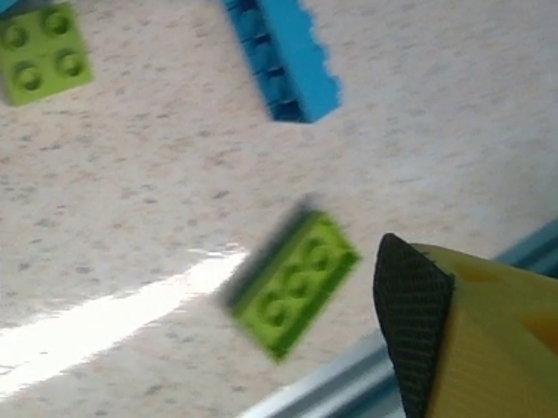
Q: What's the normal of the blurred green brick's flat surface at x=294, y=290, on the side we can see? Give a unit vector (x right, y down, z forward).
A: (0.47, 0.06, -0.88)
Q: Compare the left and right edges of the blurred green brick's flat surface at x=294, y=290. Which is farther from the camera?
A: right
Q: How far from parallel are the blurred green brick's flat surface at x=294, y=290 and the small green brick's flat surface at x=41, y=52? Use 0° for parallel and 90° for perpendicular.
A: 8°
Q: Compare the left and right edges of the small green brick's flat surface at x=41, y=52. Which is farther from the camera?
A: right
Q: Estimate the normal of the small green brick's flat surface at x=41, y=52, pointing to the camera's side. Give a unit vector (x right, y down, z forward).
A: (0.53, 0.17, -0.83)
